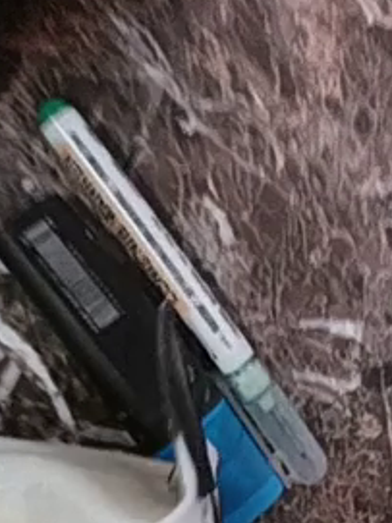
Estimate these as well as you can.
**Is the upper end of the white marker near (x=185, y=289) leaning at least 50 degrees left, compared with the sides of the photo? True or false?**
false

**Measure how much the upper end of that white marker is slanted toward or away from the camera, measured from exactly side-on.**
3 degrees toward the camera

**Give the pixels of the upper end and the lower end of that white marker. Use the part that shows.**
(x=42, y=105) and (x=314, y=483)

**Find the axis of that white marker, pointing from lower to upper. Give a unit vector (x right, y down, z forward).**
x=-0.58, y=-0.81, z=-0.02

